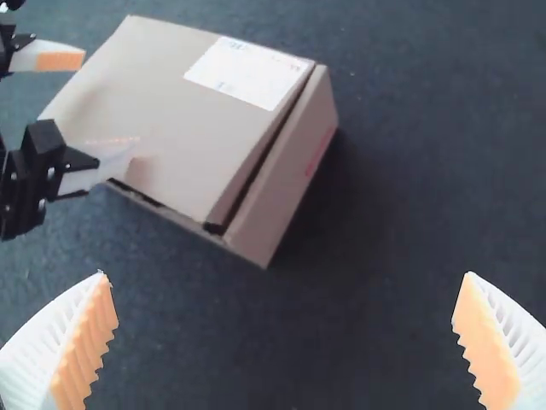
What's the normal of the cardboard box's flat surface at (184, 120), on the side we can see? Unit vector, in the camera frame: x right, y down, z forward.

(-0.19, -0.34, -0.92)

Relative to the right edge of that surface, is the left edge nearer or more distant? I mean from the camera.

more distant

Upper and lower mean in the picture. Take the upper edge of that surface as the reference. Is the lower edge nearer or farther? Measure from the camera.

nearer

